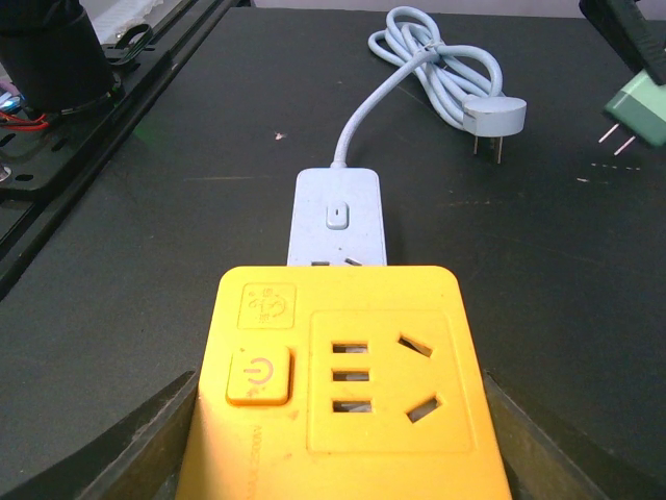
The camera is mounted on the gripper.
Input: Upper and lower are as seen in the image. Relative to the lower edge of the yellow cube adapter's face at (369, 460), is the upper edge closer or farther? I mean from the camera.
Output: farther
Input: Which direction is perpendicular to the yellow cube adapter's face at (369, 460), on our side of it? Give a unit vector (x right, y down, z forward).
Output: [0.01, -0.64, -0.77]
